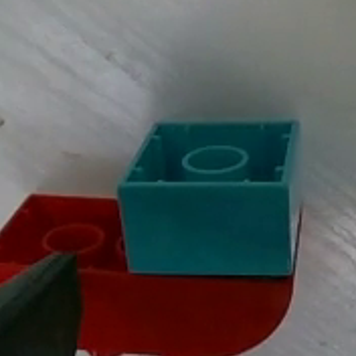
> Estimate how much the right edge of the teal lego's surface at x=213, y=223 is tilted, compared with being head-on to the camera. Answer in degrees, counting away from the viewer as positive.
-12
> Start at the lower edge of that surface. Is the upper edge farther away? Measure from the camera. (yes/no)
no
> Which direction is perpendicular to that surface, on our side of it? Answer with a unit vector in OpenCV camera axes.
[-0.23, 0.37, -0.90]
